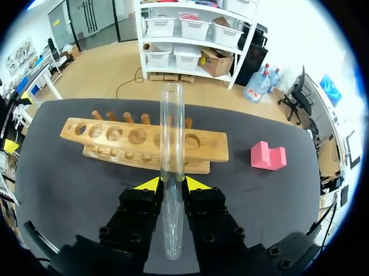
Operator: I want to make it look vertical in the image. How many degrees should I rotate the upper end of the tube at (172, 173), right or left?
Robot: 0 degrees
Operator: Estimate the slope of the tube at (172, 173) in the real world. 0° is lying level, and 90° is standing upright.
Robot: 23 degrees
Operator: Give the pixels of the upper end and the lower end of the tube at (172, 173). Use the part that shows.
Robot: (173, 84) and (173, 259)
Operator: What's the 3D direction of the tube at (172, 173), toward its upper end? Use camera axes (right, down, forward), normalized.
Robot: x=0.00, y=-1.00, z=0.07
